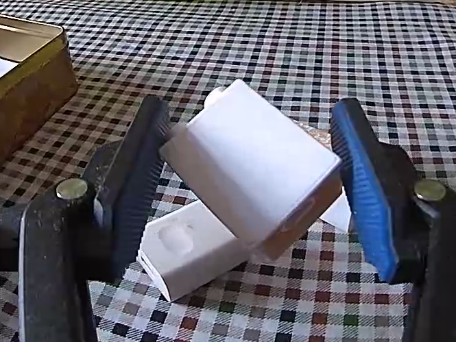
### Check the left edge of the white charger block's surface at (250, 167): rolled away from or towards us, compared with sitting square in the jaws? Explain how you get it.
Normal (right, down, forward): (-0.25, -0.29, -0.92)
Line between the fingertips: (1.00, 0.01, -0.04)
Result: Away from us

